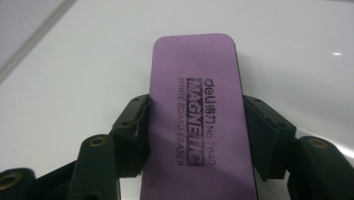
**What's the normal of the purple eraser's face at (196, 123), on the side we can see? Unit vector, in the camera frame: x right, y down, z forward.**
x=-0.09, y=-0.33, z=-0.94

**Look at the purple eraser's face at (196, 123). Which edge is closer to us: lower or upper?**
lower

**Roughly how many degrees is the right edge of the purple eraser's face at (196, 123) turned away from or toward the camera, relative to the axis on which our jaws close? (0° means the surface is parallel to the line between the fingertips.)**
6 degrees toward

